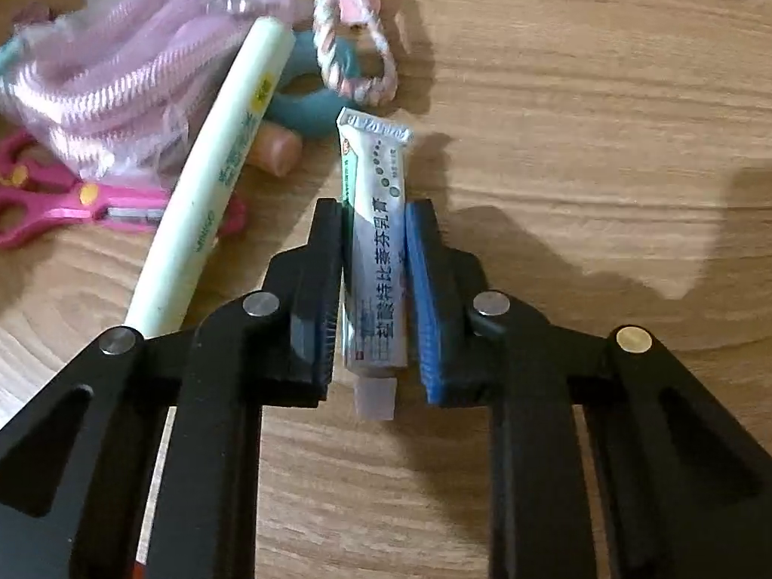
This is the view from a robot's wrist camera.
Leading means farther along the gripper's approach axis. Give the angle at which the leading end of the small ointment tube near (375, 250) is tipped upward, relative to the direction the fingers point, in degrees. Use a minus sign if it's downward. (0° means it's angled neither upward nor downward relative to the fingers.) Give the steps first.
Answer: Ends: upper (371, 108); lower (378, 391)
Axis, lower to upper (right, down, forward): (-0.03, -0.99, 0.15)
Fingers: (-0.04, -0.62, 0.79)
Result: 43
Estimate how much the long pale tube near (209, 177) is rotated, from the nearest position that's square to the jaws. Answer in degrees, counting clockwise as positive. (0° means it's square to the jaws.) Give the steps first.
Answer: Ends: upper (279, 18); lower (150, 339)
Axis, lower to upper (right, down, forward): (0.26, -0.96, 0.08)
Fingers: (-0.04, -0.62, 0.79)
Result: 21
